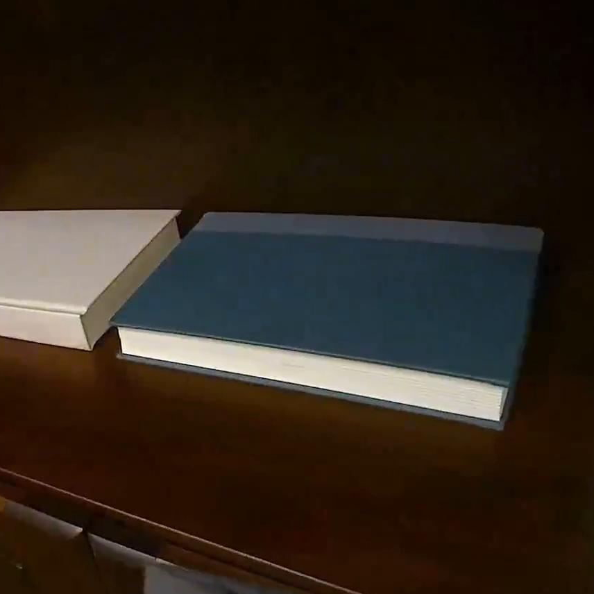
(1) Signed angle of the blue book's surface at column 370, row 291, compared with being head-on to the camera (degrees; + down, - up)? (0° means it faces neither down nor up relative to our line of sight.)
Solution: -56
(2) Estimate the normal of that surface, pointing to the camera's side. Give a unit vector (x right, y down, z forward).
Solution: x=-0.09, y=-0.82, z=-0.56
